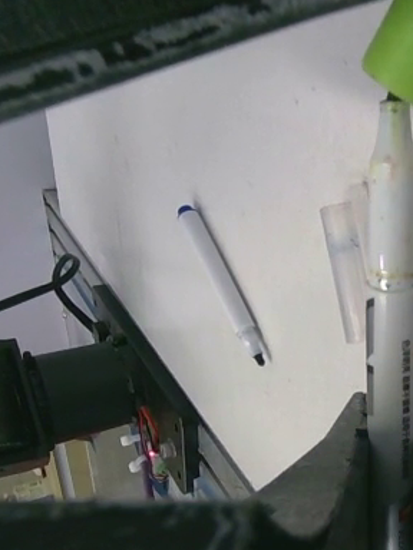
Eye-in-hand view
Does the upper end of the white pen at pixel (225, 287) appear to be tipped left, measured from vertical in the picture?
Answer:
Yes
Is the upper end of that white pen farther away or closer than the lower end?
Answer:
Farther away
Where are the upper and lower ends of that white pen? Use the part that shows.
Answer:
(185, 205) and (264, 365)
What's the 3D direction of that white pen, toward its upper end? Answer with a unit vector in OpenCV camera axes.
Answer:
x=-0.35, y=-0.76, z=0.54
